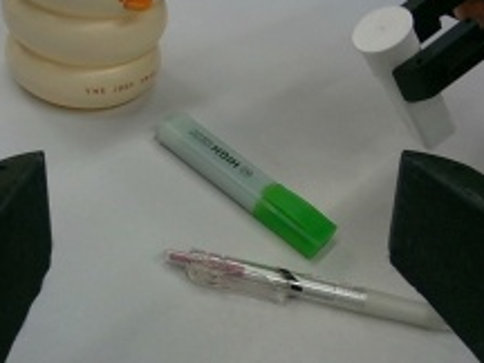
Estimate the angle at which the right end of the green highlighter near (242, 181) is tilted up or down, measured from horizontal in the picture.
37 degrees down
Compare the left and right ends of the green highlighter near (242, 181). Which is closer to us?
Right
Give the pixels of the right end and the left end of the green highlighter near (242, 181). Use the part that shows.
(325, 245) and (162, 121)
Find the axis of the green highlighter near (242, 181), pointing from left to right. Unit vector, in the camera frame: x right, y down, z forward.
(0.76, 0.58, -0.30)
